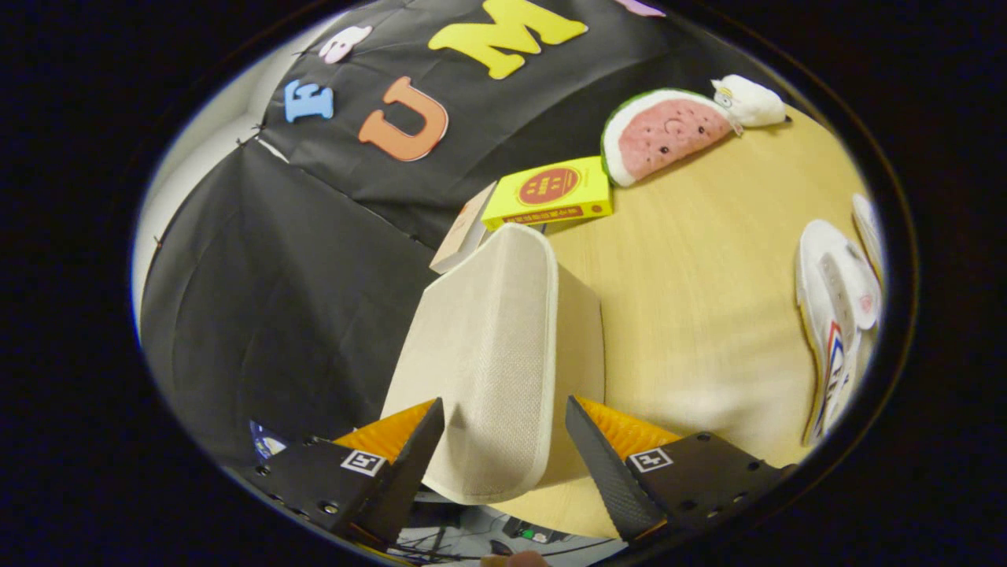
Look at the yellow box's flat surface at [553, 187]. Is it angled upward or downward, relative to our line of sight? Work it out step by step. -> Normal (right, down, forward): x=-0.48, y=-0.44, z=-0.76
Result: up
